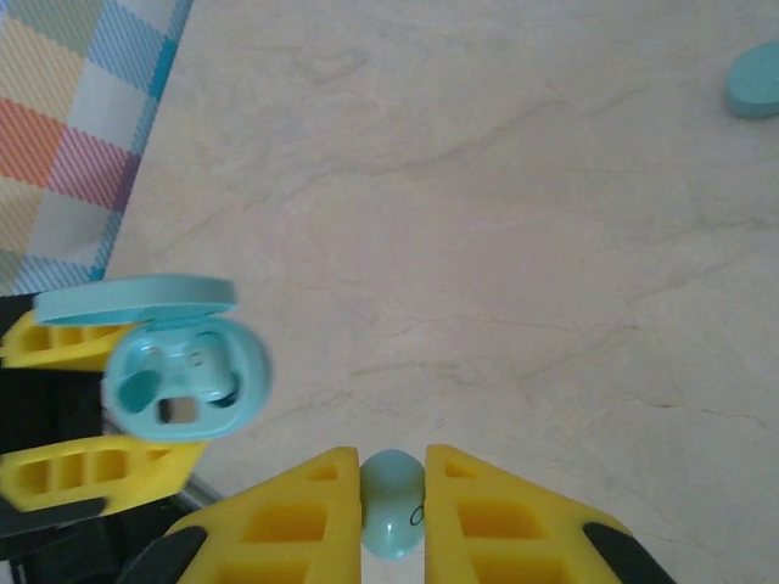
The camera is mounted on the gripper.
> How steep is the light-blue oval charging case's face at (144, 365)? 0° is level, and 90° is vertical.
16 degrees
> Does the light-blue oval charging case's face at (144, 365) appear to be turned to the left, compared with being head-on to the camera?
yes
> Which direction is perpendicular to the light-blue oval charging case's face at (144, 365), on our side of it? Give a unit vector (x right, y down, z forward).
(-0.22, -0.12, -0.97)
